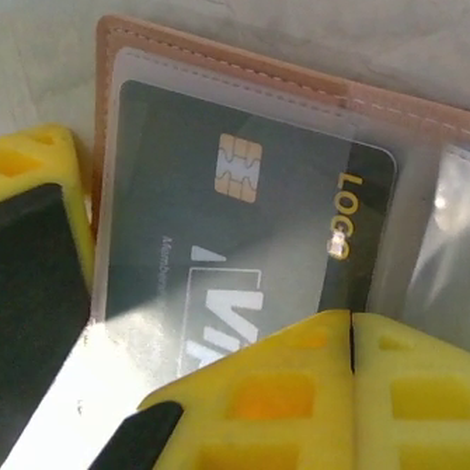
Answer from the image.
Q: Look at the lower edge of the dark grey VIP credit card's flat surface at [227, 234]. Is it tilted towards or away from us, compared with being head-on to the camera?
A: away from us
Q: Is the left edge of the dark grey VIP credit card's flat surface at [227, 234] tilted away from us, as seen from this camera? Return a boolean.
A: true
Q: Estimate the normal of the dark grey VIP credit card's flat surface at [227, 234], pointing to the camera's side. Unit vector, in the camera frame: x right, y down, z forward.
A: [-0.58, 0.29, -0.76]
